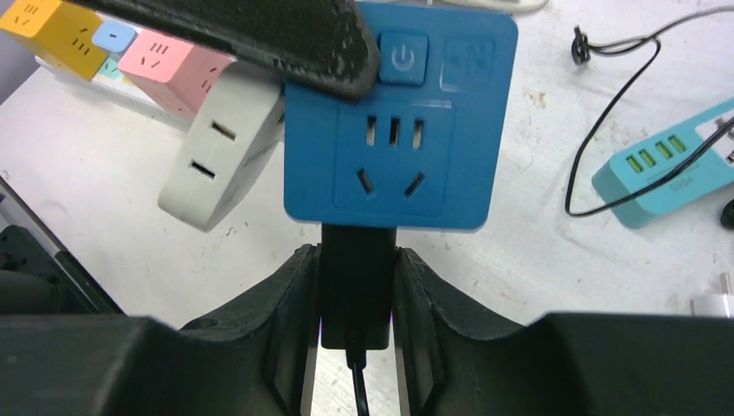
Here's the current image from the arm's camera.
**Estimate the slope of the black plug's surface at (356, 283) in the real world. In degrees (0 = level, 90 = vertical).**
37°

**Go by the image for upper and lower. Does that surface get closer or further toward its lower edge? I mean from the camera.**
further

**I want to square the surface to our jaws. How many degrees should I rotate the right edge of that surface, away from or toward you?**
0°

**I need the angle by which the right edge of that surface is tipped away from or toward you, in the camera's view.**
0°

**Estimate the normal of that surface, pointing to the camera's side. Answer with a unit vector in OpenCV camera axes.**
x=0.02, y=0.27, z=-0.96

